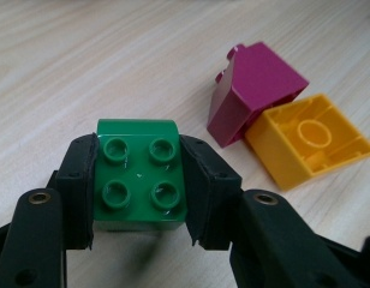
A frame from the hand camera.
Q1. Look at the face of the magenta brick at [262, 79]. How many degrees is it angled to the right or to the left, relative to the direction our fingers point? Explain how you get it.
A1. Normal (right, down, forward): x=0.22, y=-0.45, z=-0.87
Fingers: x=-0.25, y=-0.30, z=0.92
Result: Left by 1°.

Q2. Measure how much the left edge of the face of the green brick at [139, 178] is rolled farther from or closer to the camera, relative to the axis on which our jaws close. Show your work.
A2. Normal (right, down, forward): x=0.25, y=-0.47, z=-0.85
Line between the fingertips: x=0.97, y=0.00, z=0.26
Result: Closer by 1°.

